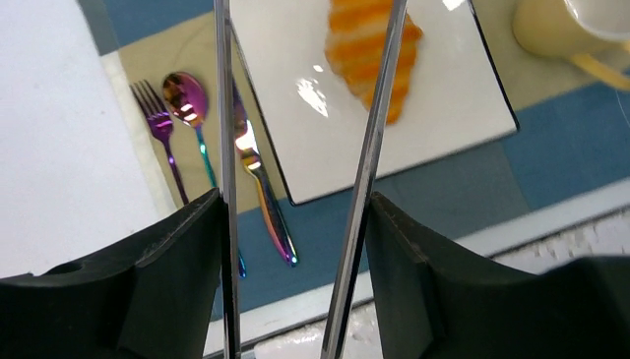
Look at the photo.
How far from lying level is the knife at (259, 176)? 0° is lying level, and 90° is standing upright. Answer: 0°
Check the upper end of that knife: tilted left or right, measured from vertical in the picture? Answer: left
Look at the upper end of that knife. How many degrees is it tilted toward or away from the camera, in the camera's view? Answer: 2° toward
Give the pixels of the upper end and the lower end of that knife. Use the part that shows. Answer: (227, 86) and (290, 267)
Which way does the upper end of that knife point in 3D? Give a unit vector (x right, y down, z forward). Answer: x=-0.33, y=-0.94, z=-0.08
